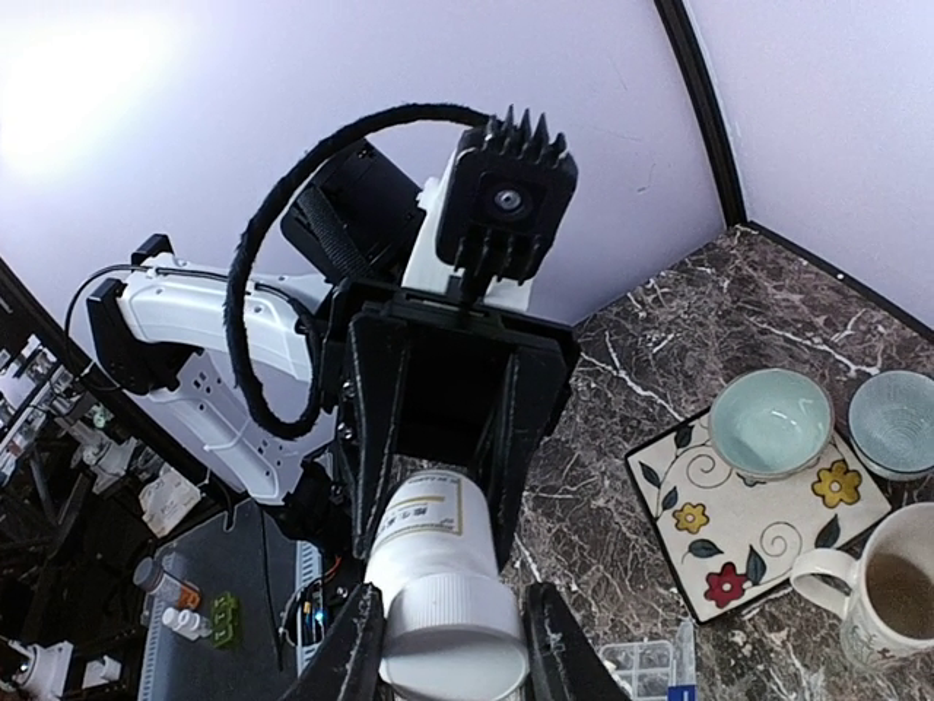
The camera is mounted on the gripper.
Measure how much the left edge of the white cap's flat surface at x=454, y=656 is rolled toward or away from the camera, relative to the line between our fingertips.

0 degrees

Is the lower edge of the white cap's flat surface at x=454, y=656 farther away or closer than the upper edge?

farther away

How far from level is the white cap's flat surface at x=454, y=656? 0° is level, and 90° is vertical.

65 degrees

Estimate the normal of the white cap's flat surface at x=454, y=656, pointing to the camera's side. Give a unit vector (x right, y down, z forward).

x=0.01, y=0.18, z=-0.98

